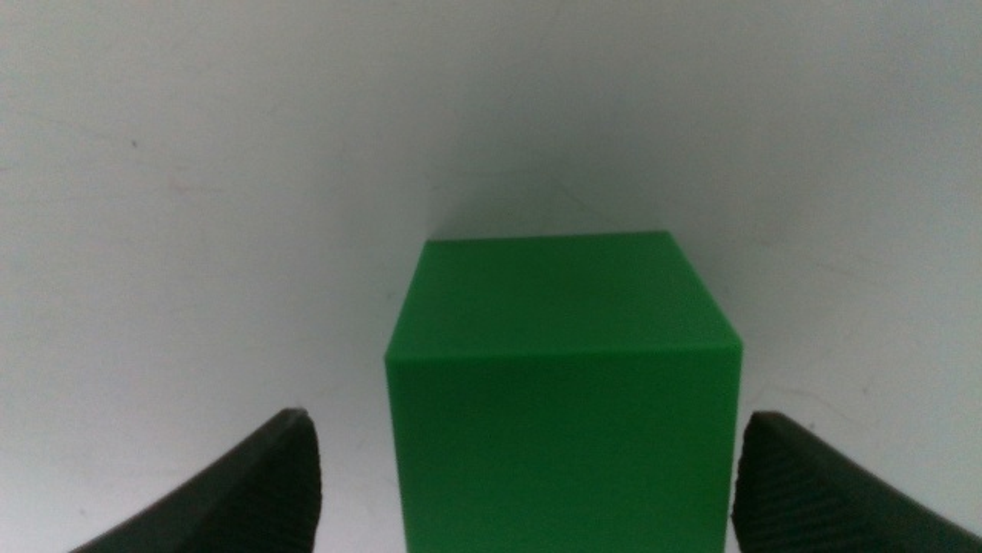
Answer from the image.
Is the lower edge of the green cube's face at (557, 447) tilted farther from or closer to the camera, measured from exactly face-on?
Farther from the camera
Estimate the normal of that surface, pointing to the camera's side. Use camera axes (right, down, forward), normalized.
x=0.01, y=0.34, z=-0.94
